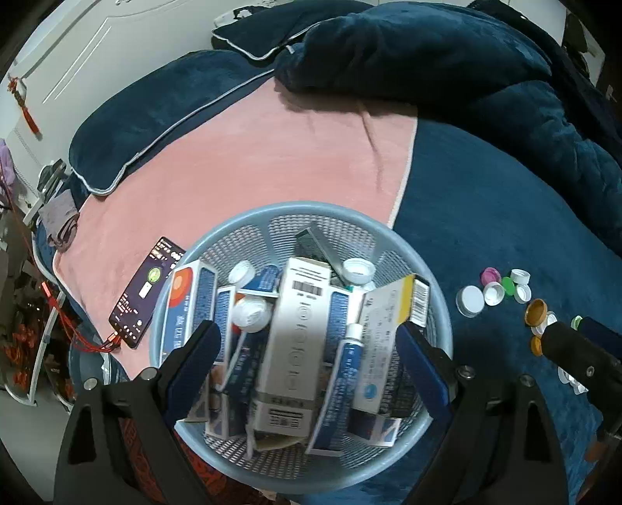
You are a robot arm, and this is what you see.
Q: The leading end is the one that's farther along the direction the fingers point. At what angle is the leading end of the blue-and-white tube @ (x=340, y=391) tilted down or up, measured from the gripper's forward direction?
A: 43 deg up
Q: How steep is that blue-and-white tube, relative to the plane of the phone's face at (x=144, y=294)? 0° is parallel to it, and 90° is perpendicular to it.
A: 5 deg
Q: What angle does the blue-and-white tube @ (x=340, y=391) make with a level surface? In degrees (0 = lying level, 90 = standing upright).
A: 4 deg
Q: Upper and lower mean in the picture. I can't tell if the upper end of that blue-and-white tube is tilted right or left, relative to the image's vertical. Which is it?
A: right
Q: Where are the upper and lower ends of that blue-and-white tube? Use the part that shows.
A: (x=355, y=323) and (x=322, y=457)
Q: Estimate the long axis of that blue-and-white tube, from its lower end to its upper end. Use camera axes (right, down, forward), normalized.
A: (0.24, -0.81, 0.53)
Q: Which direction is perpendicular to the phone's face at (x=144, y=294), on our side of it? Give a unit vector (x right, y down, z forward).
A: (0.03, -0.46, -0.89)
